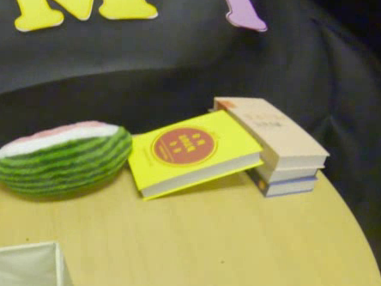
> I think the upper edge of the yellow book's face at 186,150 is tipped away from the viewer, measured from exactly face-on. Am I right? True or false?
True.
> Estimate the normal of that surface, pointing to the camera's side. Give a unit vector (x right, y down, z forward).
x=-0.16, y=-0.75, z=-0.64
